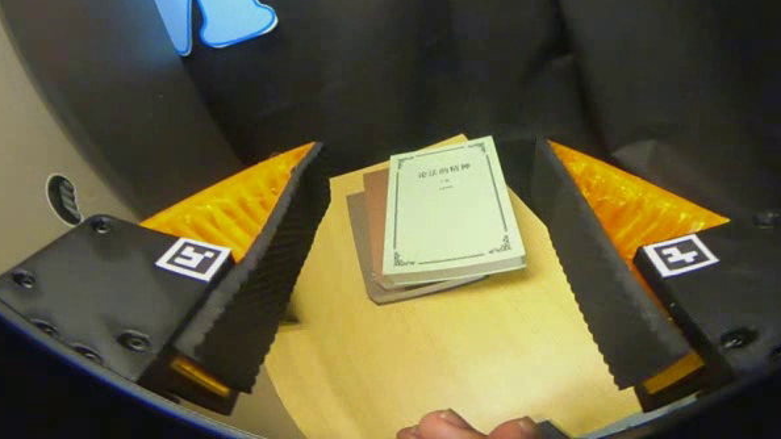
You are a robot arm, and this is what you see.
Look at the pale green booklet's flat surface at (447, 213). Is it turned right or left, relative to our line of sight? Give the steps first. Normal (right, down, forward): (-0.37, -0.51, -0.78)
Result: left
